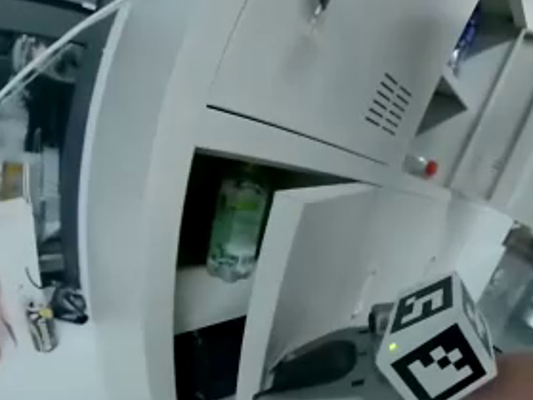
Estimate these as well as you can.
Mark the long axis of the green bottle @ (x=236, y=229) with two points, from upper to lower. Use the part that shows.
(x=249, y=176) and (x=226, y=282)
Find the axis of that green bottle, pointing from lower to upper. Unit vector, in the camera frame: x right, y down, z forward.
x=0.26, y=-0.95, z=-0.18
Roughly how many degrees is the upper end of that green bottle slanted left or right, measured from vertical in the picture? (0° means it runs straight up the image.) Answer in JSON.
{"direction": "right", "degrees": 12}
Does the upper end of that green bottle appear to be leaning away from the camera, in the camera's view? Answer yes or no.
no
